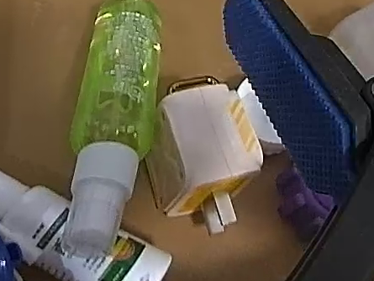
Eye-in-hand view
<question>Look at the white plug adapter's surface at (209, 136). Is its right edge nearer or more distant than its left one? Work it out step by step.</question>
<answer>Normal (right, down, forward): x=0.28, y=-0.41, z=-0.87
Result: More distant.</answer>
